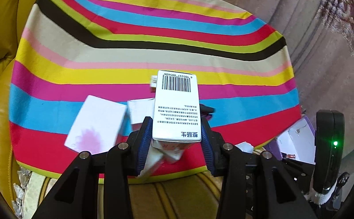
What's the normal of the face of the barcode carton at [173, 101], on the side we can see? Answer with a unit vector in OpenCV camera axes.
[0.17, -0.41, -0.90]
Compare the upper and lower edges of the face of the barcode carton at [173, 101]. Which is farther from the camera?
The upper edge
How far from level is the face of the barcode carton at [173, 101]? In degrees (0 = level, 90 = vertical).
11 degrees
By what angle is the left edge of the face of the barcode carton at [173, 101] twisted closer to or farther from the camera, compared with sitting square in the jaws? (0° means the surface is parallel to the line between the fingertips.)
Closer to the camera by 8 degrees
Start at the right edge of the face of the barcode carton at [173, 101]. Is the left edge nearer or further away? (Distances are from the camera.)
Nearer
